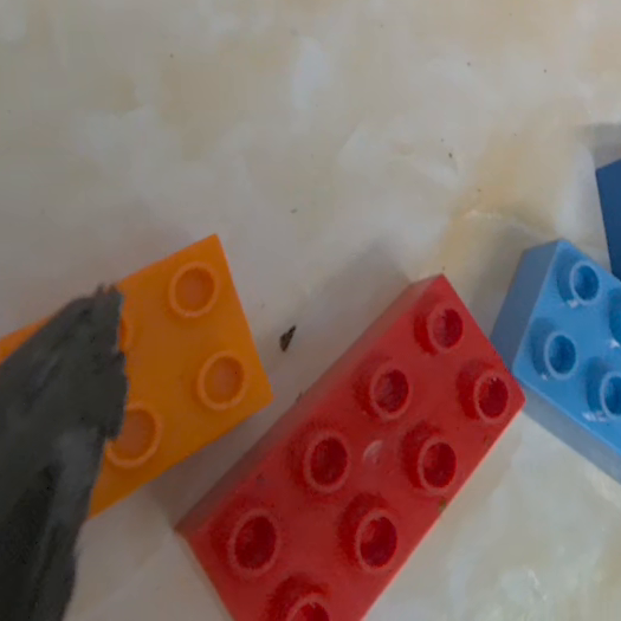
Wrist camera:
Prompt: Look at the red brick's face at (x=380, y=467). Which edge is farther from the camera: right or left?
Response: Right.

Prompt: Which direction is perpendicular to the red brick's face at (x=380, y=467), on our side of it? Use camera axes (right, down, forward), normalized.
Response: (0.27, -0.05, -0.96)

